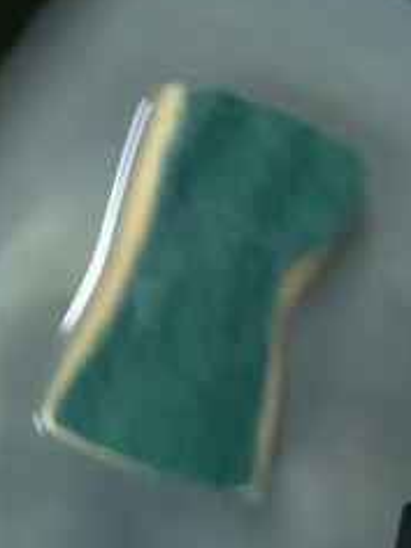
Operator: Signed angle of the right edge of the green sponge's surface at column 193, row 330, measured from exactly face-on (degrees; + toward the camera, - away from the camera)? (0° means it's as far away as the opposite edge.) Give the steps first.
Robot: Normal (right, down, forward): x=0.11, y=-0.07, z=-0.99
Result: -5
